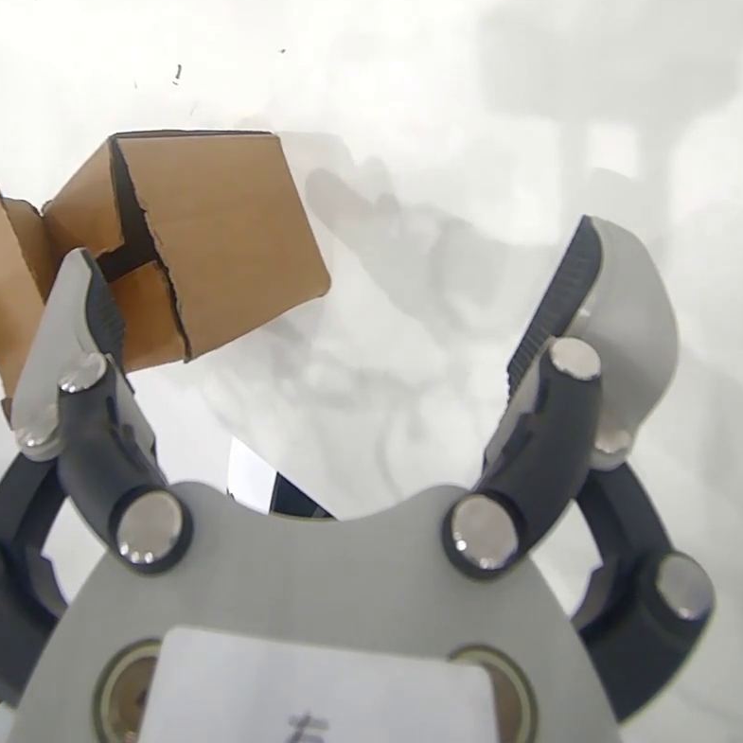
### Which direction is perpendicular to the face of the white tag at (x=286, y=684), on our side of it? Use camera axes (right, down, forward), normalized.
x=0.10, y=-0.51, z=-0.86

